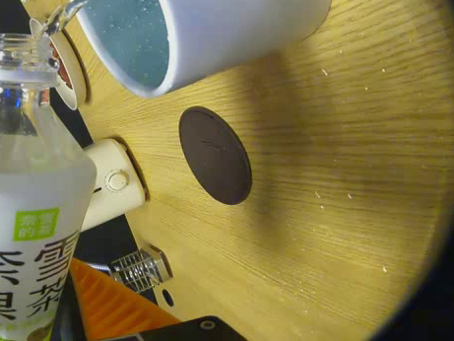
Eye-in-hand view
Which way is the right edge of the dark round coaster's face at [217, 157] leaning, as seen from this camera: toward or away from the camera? Toward the camera.
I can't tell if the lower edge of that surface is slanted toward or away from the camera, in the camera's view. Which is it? Away from the camera.
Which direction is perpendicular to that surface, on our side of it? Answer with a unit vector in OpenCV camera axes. (-0.72, 0.44, -0.54)
